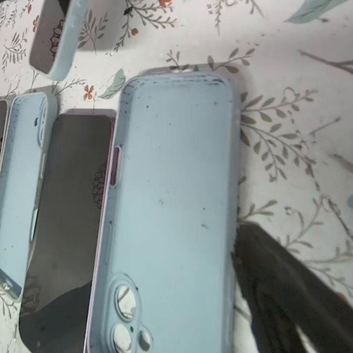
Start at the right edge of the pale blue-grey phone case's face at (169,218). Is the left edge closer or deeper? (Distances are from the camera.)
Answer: Deeper.
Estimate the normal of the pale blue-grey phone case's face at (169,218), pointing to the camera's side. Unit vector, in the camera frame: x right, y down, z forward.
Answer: x=-0.58, y=-0.05, z=-0.81
